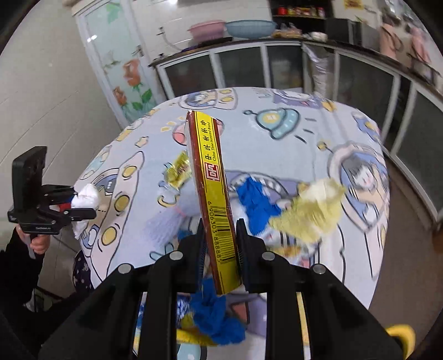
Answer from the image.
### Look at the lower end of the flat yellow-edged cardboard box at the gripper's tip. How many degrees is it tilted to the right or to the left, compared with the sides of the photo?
Right by 9°.

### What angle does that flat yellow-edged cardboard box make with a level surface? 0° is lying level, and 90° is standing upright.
30°.

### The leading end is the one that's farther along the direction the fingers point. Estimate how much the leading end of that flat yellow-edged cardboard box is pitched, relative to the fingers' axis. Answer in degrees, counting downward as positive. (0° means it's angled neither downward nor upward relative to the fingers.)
-63

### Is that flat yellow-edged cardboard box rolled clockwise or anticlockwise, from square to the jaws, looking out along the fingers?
Anticlockwise.

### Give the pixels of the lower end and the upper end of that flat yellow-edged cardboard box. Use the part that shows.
(229, 293) and (201, 110)

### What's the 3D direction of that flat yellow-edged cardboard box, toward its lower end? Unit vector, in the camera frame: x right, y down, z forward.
(0.16, 0.97, -0.20)

